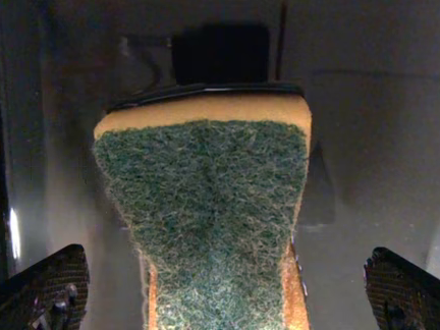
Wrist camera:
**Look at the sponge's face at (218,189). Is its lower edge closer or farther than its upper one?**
farther

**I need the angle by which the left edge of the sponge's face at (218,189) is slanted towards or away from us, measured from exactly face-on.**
away by 5 degrees

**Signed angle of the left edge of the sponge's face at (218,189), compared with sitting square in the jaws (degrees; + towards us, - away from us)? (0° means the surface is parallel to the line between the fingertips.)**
-3

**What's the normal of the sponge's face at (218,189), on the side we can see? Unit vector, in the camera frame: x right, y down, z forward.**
(-0.07, 0.37, -0.93)

